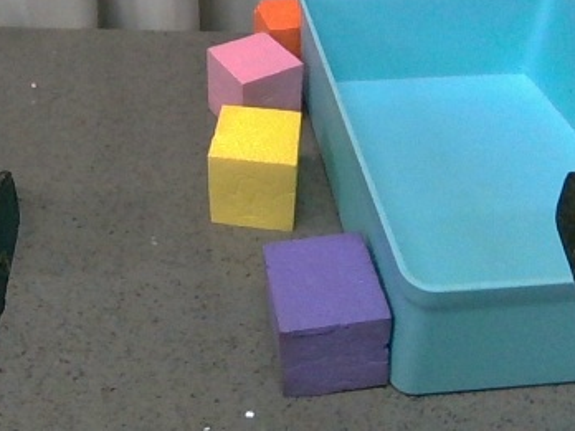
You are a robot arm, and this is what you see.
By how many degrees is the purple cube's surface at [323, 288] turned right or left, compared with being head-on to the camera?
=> 3° right
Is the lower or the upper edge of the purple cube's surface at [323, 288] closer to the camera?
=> The lower edge
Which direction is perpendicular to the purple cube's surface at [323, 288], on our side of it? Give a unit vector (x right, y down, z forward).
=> x=0.01, y=-0.68, z=-0.73
